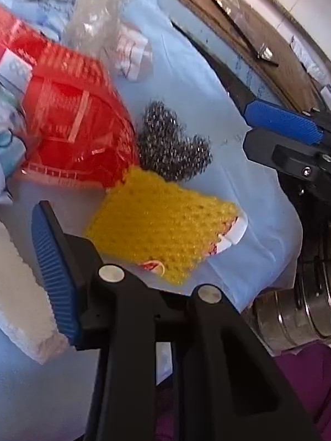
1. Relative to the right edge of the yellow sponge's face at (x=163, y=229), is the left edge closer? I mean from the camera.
yes
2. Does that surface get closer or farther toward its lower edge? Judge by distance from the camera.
farther
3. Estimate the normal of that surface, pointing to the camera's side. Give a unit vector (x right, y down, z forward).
[0.25, 0.56, -0.79]
